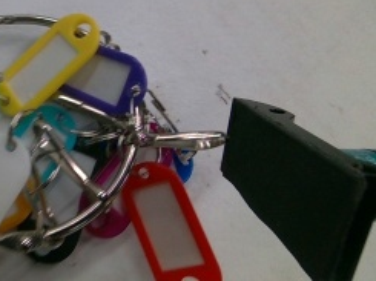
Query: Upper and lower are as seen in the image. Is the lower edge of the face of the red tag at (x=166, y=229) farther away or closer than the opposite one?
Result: farther away
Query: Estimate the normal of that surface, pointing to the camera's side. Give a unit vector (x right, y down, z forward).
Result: x=-0.03, y=0.11, z=-0.99
